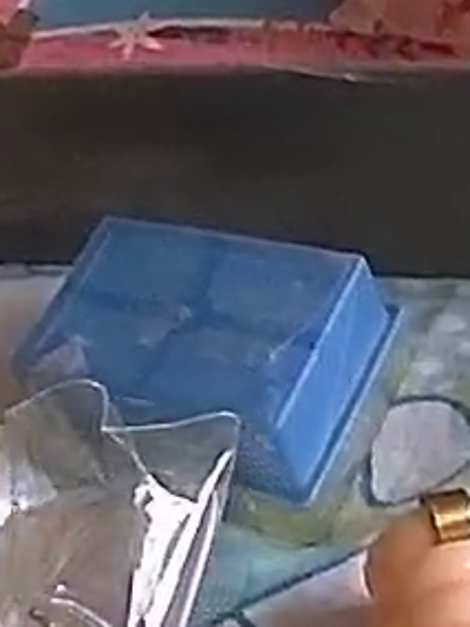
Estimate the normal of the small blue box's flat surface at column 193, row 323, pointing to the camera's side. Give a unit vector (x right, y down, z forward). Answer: x=-0.25, y=-0.60, z=-0.76
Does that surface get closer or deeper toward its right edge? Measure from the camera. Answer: closer
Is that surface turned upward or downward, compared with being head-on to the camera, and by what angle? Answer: 38 degrees up
